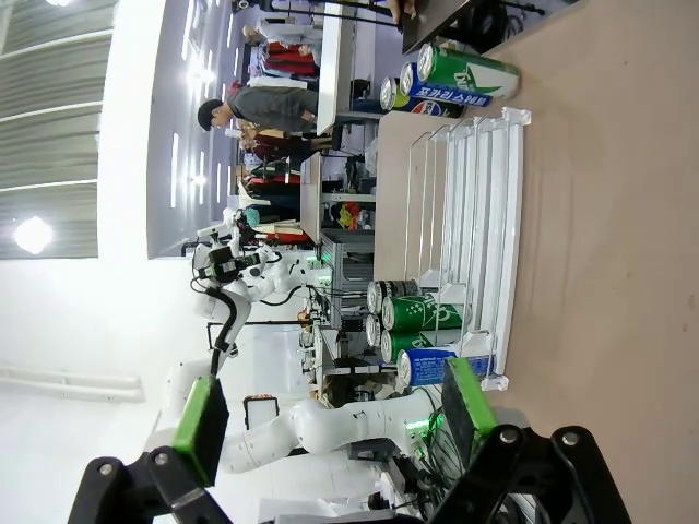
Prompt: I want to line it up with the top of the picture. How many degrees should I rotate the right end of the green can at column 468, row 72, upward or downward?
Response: Turn it upward by 13 degrees.

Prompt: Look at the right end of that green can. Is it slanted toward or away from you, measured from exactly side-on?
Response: Away from me.

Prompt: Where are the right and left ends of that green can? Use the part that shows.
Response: column 519, row 85 and column 417, row 61

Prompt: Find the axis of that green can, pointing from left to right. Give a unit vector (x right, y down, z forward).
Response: [0.99, 0.05, 0.16]

